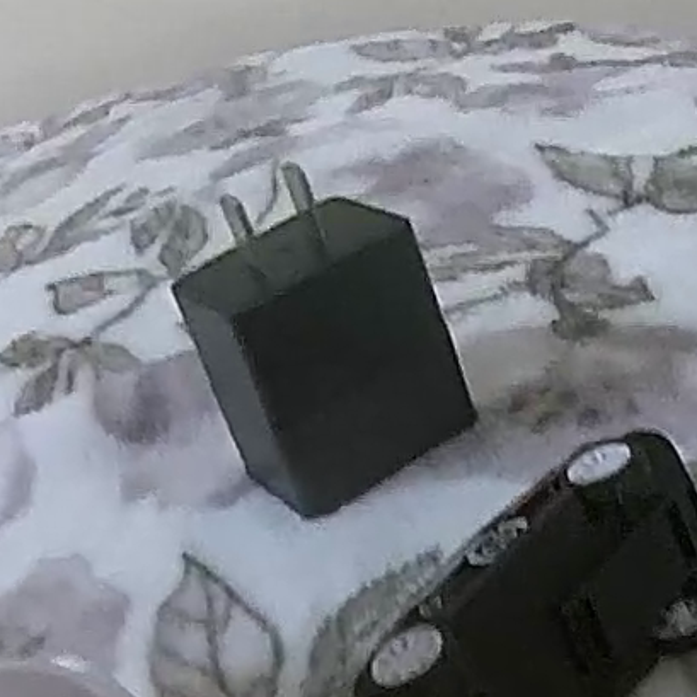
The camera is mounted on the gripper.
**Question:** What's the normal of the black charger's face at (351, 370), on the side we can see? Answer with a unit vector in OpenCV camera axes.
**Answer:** x=0.47, y=0.24, z=-0.85

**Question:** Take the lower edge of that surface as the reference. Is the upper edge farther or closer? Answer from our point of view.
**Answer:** Closer.

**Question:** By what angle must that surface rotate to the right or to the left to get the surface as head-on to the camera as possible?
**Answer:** Turn it 29 degrees left.

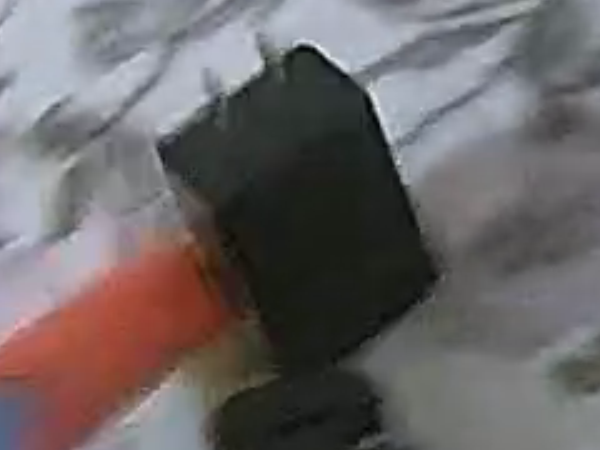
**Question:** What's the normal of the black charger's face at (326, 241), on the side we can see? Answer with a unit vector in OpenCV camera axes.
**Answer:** x=0.32, y=0.45, z=-0.84

